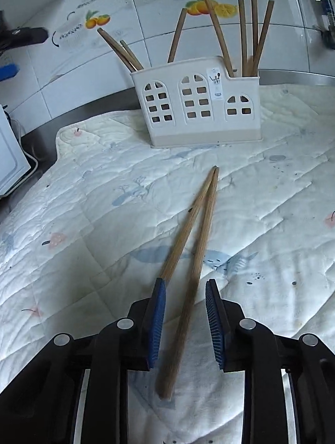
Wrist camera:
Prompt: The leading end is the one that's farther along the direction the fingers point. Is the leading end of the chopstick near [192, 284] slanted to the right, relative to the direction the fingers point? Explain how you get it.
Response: Ends: upper [217, 167]; lower [164, 399]
Axis, lower to upper (right, down, forward): [0.27, -0.69, 0.67]
Fingers: [0.07, -0.21, 0.98]
Result: yes

